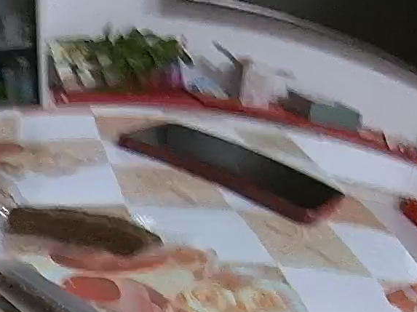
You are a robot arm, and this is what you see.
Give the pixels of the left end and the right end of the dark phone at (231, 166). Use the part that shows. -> (122, 129) and (336, 215)
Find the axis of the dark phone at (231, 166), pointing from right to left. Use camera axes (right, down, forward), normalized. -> (-0.84, -0.30, 0.45)
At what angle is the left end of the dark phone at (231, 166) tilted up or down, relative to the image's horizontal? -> Up by 22 degrees.
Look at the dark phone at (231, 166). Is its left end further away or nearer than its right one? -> Further away.
